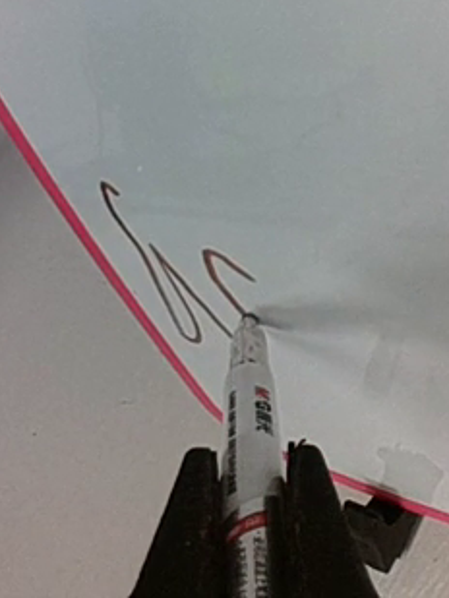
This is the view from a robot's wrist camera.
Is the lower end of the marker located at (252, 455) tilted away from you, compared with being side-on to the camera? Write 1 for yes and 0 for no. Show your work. Ends: lower (252, 597); upper (253, 314)
Axis, upper to lower (right, down, forward): x=-0.04, y=0.38, z=-0.92
Result: 0
